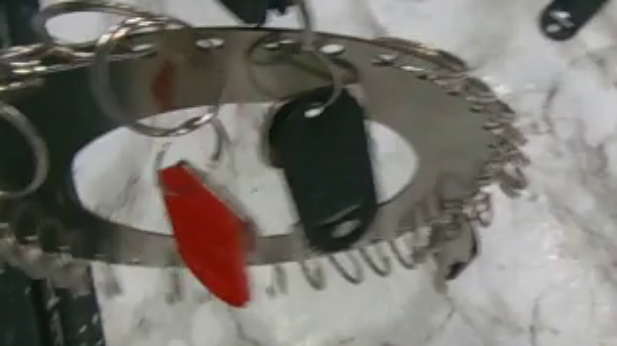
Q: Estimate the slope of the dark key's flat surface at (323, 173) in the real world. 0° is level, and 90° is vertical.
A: 59°
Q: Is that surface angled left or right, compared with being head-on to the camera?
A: Right
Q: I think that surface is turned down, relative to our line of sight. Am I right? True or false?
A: True
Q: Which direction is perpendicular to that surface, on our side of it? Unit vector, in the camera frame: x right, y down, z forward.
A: (0.17, 0.42, -0.89)
